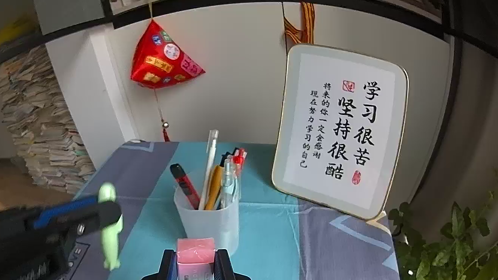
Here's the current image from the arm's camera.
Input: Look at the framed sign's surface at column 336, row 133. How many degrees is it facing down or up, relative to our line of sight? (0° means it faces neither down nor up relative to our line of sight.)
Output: down by 1°
